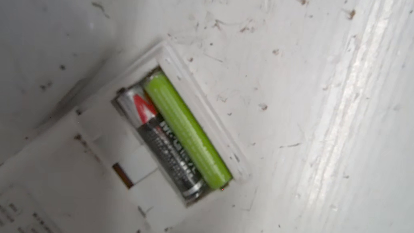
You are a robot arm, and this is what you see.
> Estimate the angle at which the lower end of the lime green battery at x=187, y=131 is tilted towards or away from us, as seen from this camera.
away by 6°
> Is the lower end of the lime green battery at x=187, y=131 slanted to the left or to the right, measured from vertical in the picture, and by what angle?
right by 34°
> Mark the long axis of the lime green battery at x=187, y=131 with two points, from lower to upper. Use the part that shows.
x=224, y=185 and x=149, y=75
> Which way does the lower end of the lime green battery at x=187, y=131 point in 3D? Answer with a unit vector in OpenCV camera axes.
(0.57, 0.81, 0.10)
